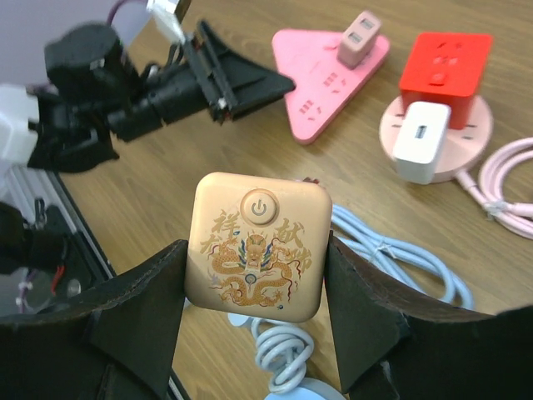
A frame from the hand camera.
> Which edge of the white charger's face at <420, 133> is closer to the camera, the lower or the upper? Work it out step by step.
Normal (right, down, forward): (-0.44, -0.28, -0.86)
Result: Lower.
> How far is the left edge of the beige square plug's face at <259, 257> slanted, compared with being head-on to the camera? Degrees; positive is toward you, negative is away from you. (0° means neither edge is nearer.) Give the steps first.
Normal (right, down, forward): (-0.06, -0.03, -1.00)
Result: -5
